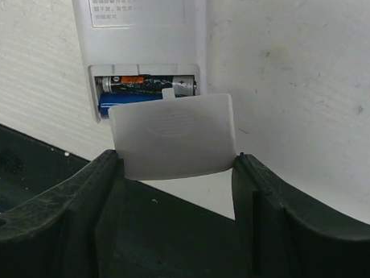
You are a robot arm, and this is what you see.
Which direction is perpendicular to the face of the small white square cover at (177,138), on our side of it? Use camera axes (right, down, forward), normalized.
[-0.03, 0.40, -0.91]
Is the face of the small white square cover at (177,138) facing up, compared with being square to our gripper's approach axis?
yes
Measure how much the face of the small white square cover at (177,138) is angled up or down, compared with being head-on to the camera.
24 deg down
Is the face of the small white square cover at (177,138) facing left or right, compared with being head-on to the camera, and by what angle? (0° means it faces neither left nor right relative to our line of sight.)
3 deg left
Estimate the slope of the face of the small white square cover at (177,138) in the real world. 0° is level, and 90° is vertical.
8 deg
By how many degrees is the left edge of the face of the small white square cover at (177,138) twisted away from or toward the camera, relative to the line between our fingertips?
2 deg away
